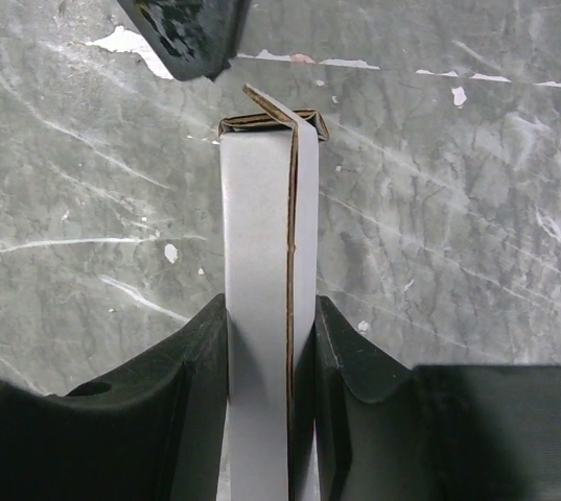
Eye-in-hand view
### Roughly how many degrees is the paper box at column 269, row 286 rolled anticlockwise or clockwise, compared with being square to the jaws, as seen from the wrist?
2° clockwise.

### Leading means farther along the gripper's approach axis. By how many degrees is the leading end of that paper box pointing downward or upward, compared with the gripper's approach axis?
47° upward.

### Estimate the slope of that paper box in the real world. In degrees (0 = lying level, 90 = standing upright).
6°.

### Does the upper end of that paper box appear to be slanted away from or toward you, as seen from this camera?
Toward me.

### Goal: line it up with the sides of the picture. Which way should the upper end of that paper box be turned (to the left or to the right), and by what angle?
Turn it 1° to the left.

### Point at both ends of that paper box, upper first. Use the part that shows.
column 272, row 86 and column 265, row 500

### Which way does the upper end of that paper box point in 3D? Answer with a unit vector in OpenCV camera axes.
[0.02, -0.99, -0.12]

